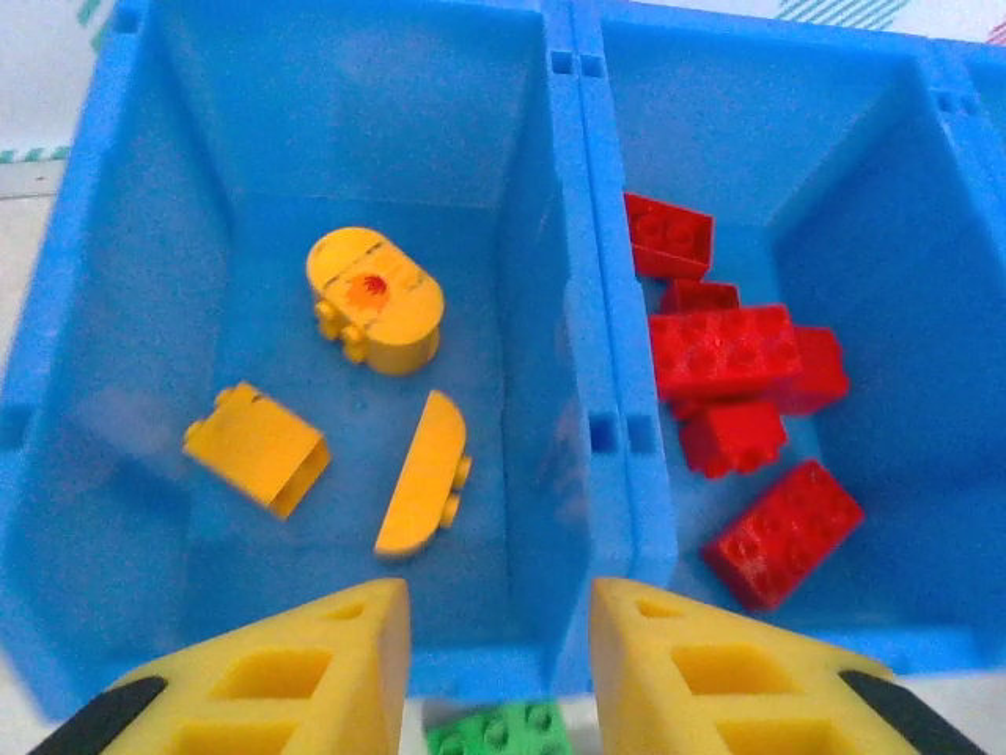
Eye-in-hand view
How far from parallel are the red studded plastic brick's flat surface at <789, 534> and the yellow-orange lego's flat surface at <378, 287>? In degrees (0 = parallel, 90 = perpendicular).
3°

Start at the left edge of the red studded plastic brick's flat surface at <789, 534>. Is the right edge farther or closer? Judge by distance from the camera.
farther

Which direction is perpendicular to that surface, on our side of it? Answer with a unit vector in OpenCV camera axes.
x=0.12, y=-0.41, z=-0.91

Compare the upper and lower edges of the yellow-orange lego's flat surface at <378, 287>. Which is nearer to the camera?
the lower edge

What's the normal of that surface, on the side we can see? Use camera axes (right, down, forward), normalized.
x=0.14, y=-0.35, z=-0.93

